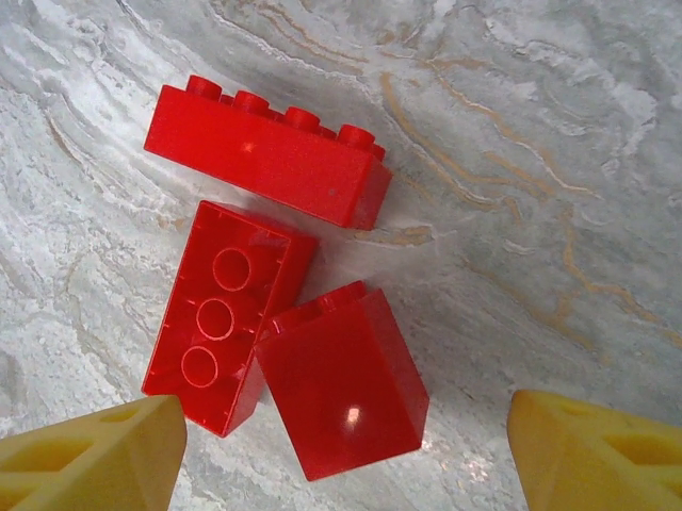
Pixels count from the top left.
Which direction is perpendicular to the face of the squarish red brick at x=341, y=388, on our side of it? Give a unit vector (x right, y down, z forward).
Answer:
[-0.26, 0.02, -0.97]
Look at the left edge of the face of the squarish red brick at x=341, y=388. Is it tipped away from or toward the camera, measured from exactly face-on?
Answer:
away from the camera
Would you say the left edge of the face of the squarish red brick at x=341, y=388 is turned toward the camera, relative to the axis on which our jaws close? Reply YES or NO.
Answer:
NO
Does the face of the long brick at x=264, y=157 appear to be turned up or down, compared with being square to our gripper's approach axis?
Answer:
up
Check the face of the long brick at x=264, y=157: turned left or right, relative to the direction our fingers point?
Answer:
left
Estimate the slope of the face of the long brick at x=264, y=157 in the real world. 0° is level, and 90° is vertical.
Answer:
1 degree
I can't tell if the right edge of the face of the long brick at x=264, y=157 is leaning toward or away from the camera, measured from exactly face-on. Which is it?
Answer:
toward the camera
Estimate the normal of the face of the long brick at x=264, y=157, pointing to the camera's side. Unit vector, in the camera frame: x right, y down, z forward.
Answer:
[-0.28, 0.05, -0.96]
